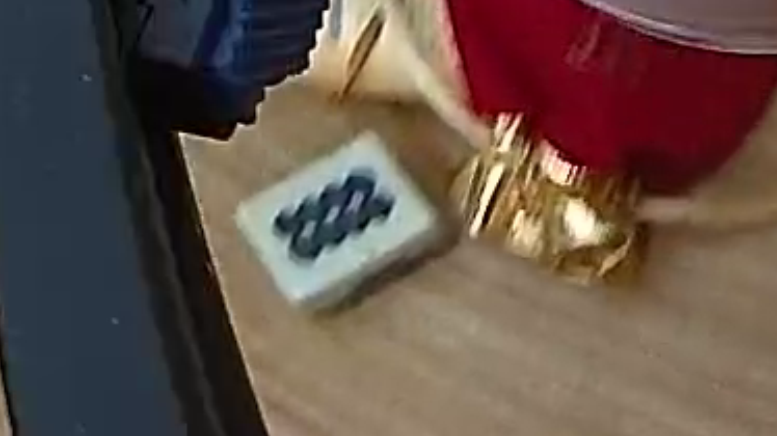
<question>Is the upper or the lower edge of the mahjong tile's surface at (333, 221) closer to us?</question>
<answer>Lower.</answer>
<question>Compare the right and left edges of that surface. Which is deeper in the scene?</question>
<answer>Left.</answer>
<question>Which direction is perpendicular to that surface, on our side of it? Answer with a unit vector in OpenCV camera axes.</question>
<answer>[-0.28, -0.31, -0.91]</answer>
